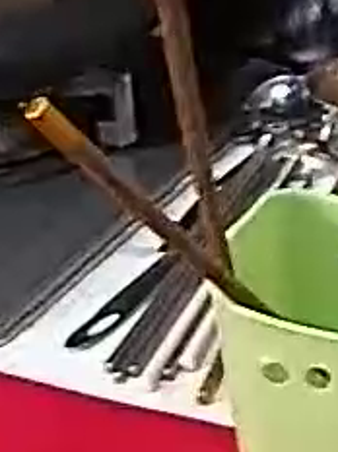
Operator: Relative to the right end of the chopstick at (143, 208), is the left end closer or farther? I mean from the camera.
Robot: closer
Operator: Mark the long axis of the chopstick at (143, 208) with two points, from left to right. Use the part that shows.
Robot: (25, 102) and (265, 311)
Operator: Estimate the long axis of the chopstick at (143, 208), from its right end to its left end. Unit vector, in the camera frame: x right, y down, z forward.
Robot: x=-0.59, y=-0.49, z=-0.64
